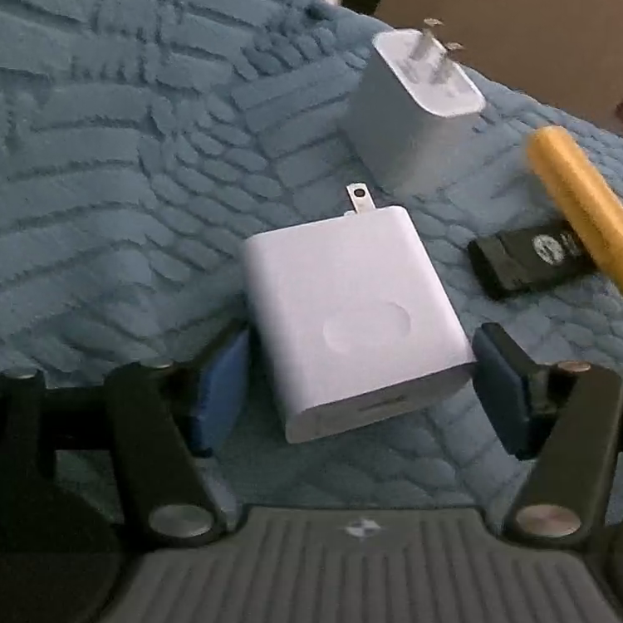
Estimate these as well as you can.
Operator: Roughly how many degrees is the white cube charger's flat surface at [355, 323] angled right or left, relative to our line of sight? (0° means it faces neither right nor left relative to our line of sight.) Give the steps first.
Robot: Normal (right, down, forward): (0.00, -0.43, -0.90)
Result: Right by 4 degrees.
